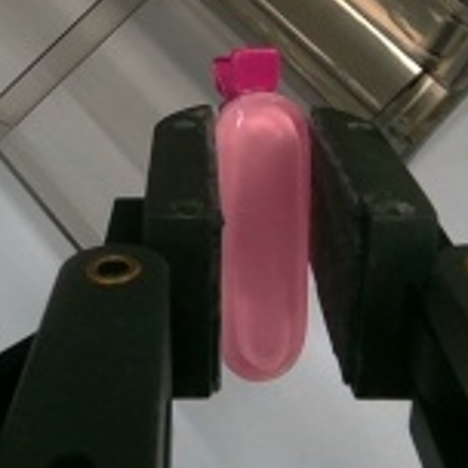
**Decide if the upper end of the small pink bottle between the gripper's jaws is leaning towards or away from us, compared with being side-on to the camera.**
Towards.

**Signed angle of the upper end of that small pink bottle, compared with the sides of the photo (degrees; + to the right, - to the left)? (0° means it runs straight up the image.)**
1

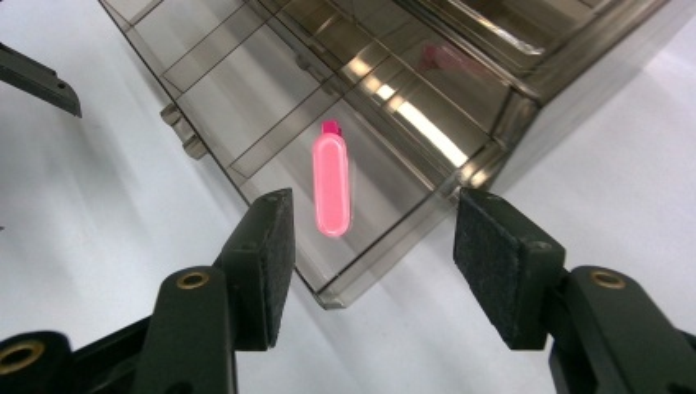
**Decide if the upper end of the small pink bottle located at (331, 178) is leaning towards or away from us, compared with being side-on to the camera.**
Away.

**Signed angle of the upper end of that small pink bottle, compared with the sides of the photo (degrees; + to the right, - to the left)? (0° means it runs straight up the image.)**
-2

